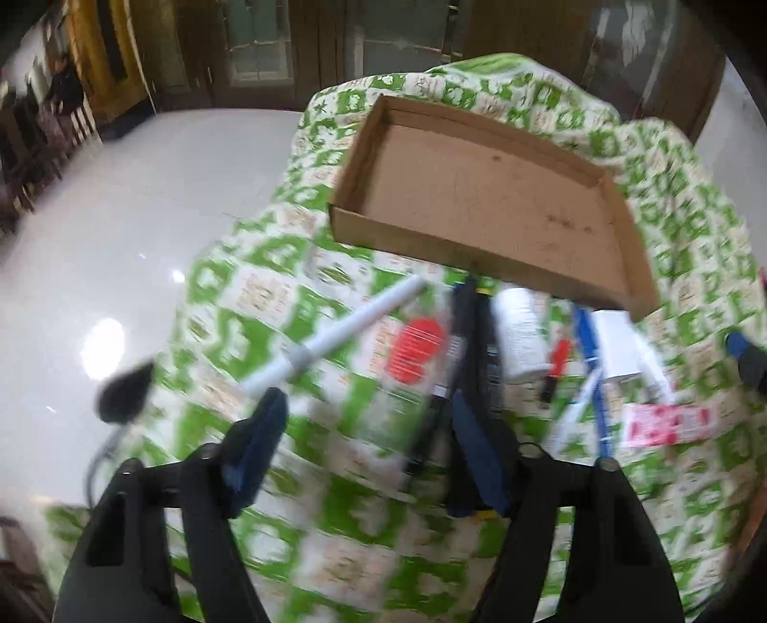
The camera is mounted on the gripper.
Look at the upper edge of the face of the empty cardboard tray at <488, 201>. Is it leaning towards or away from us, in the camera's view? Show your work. Normal (right, down, forward): (0.11, -0.43, -0.90)
Result: away
